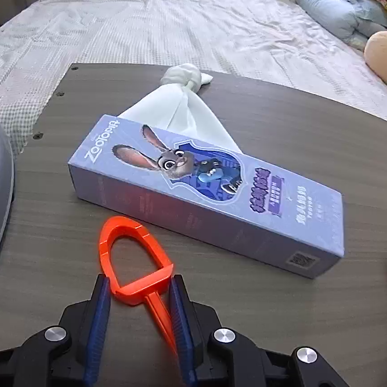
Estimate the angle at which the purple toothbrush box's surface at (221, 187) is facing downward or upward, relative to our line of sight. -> 39 degrees up
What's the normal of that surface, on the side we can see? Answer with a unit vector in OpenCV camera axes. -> [0.17, -0.59, -0.79]
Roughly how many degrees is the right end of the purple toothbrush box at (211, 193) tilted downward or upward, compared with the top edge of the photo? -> 21 degrees down
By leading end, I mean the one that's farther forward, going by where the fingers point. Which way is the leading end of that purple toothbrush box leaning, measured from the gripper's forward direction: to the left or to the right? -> left
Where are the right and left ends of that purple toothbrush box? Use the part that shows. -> (345, 249) and (73, 145)
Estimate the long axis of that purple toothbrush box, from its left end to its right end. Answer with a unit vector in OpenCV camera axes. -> [0.94, 0.35, -0.04]
